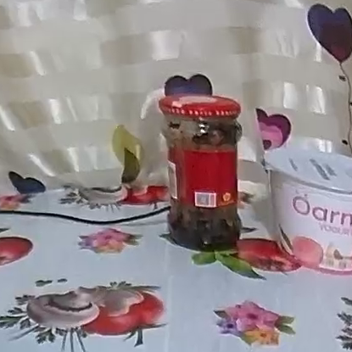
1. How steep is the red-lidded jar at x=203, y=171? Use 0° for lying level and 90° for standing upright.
89°
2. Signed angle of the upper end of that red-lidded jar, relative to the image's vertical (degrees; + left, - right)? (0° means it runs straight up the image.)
2
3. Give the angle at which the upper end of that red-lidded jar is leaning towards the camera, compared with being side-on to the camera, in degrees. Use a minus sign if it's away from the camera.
18
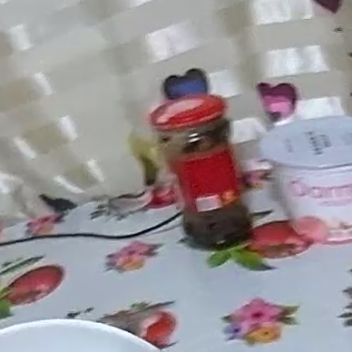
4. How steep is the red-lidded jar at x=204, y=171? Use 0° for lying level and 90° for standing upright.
89°
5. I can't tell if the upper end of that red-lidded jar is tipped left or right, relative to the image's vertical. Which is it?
Left
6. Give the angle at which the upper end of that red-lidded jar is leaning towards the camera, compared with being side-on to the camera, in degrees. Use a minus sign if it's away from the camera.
24
